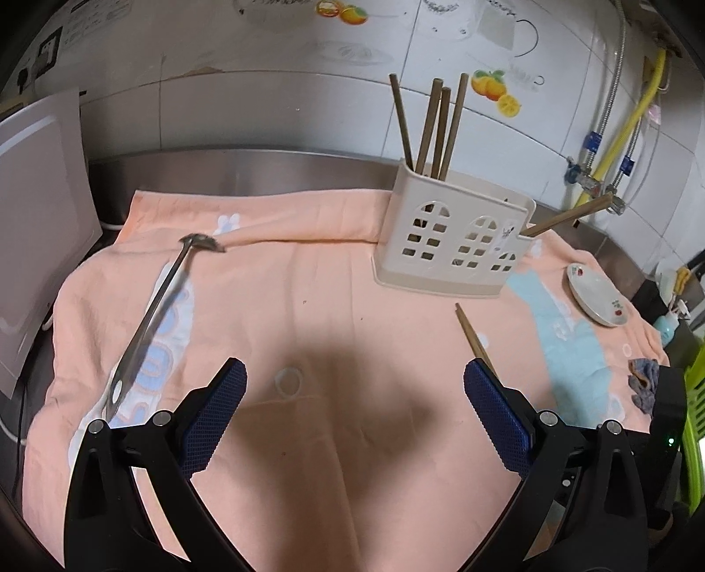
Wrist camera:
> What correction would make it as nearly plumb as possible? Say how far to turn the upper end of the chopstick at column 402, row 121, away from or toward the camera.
turn it away from the camera by 5 deg
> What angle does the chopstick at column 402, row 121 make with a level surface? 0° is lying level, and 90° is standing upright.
66 deg
